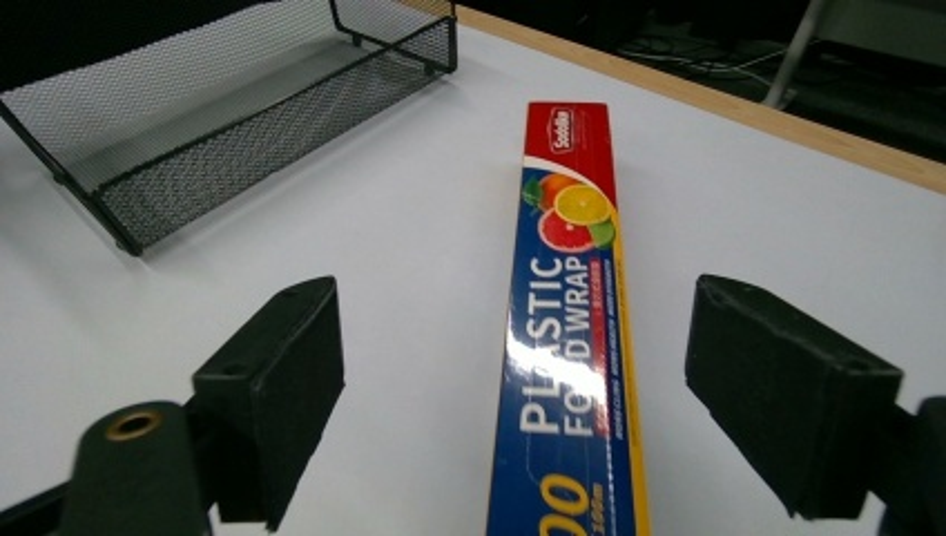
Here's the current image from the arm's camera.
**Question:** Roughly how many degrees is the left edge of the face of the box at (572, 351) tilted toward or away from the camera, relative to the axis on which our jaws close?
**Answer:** Away by 5°.

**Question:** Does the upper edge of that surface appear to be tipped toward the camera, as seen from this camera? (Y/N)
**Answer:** N

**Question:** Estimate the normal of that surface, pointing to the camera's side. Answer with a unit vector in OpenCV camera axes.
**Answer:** [-0.07, -0.67, -0.74]

